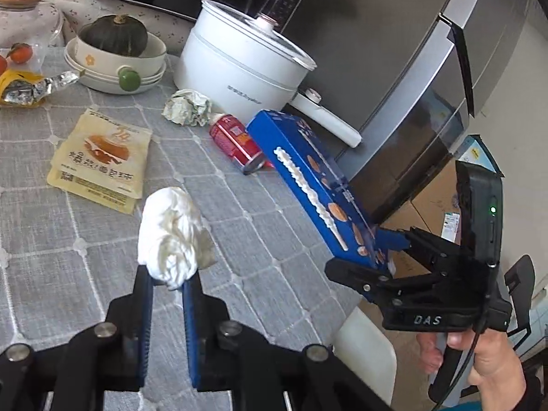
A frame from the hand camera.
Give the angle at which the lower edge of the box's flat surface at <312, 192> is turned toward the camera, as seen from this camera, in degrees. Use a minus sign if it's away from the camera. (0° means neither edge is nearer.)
-5
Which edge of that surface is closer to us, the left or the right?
The right edge
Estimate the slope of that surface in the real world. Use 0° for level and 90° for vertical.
80°
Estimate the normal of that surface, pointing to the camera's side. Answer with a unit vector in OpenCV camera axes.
(-0.35, 0.12, -0.93)
